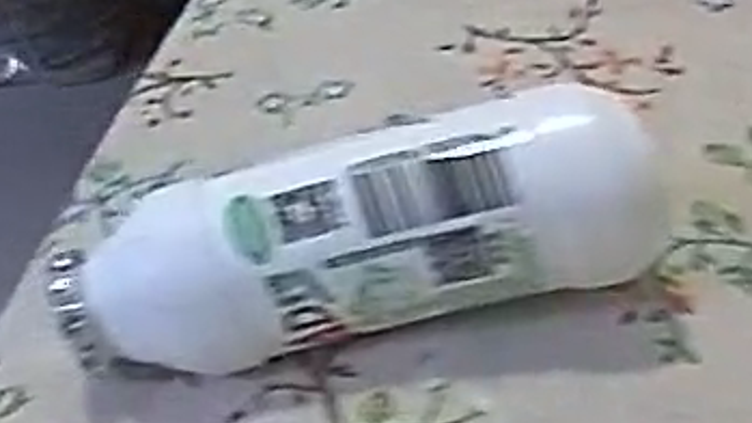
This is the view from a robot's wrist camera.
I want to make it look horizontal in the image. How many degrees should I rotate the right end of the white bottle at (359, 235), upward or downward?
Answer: Turn it down by 15°.
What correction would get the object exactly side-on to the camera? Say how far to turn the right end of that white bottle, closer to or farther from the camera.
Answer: Turn it farther from the camera by 3°.
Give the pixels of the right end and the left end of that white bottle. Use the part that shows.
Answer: (660, 166) and (61, 325)
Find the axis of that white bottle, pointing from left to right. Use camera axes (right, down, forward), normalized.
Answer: (0.95, -0.30, -0.04)
